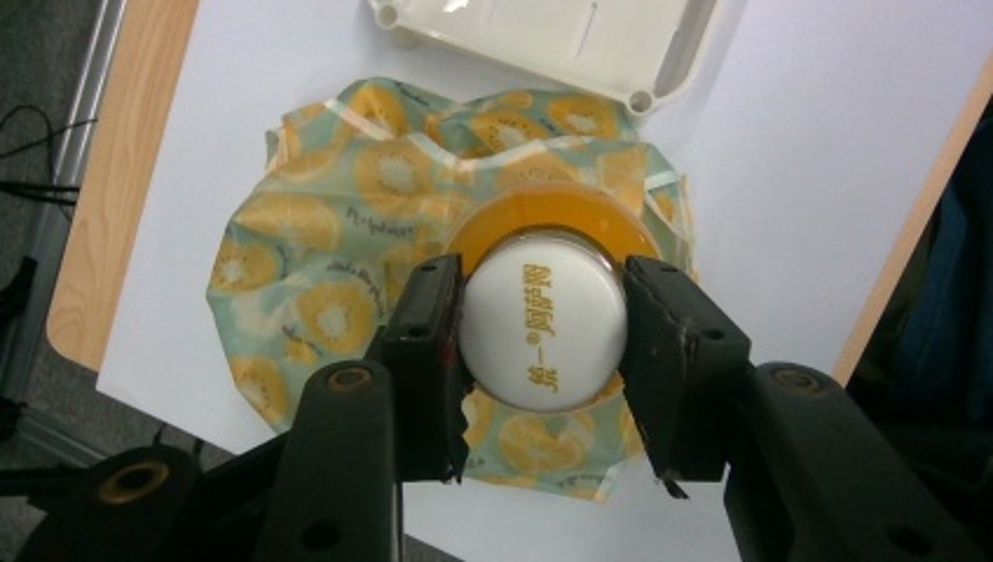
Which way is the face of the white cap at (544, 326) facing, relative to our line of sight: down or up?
down

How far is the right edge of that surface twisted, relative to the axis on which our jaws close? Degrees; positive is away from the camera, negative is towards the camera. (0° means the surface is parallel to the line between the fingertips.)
-5

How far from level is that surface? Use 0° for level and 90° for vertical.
7°

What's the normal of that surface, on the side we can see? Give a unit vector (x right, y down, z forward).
(-0.09, 0.20, -0.98)

